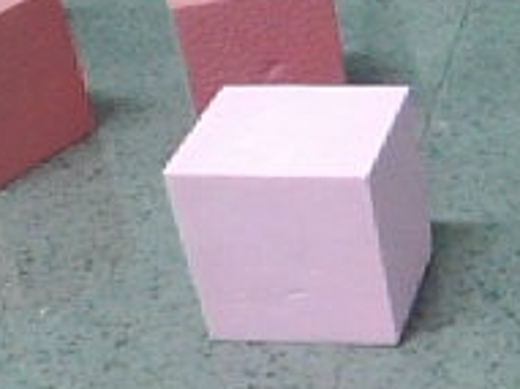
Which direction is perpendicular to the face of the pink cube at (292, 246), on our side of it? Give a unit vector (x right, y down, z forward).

x=-0.30, y=0.50, z=-0.81

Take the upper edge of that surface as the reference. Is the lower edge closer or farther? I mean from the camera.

Farther

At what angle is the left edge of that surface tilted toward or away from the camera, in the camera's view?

Away by 19 degrees

